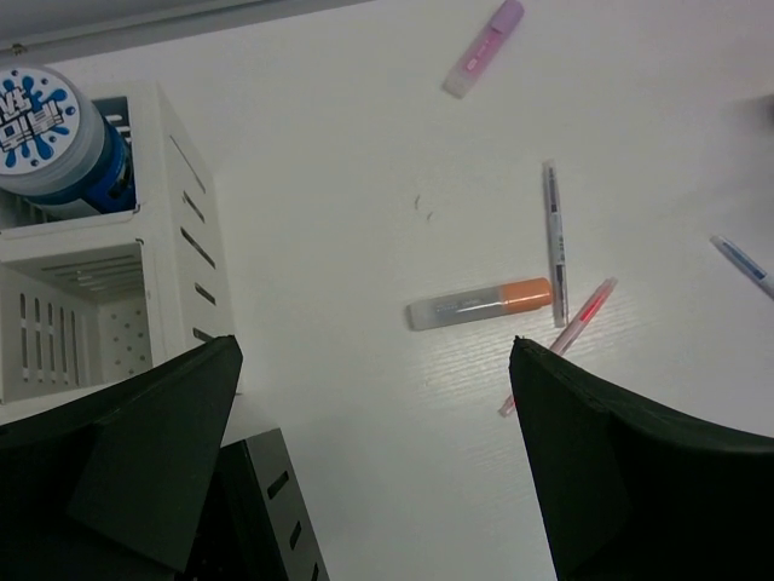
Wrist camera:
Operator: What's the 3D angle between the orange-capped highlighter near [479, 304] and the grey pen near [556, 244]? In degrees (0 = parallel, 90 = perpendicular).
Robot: 80 degrees
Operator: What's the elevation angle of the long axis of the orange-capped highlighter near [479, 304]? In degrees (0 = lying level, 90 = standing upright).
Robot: 5 degrees
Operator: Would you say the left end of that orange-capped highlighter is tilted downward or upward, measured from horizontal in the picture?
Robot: downward
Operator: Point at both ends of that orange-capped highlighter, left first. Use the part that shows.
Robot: [409, 317] and [551, 291]
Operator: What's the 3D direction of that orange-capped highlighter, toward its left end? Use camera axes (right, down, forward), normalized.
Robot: (-0.98, 0.18, -0.02)
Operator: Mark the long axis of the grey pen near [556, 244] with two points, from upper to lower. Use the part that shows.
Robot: [548, 160] and [563, 327]
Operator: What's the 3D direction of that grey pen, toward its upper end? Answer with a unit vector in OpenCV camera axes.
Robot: (0.00, -0.98, 0.22)
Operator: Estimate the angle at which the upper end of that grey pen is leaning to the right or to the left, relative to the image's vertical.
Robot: to the left by 5 degrees
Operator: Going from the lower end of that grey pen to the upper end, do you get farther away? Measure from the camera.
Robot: yes
